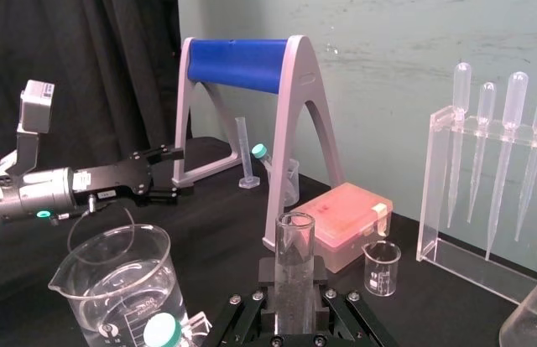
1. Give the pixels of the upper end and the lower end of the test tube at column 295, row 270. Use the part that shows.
column 296, row 211 and column 294, row 335
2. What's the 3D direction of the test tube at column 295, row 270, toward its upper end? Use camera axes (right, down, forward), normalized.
x=0.01, y=-0.99, z=-0.11
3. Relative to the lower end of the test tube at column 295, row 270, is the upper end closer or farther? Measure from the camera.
Closer
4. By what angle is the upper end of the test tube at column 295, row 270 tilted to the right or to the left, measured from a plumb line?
7° to the right
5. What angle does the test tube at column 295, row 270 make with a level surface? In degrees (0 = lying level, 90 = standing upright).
68°
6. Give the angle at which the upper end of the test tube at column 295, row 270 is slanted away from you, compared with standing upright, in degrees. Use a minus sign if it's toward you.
21
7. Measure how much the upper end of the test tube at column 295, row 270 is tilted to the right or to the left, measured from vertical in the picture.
1° to the right
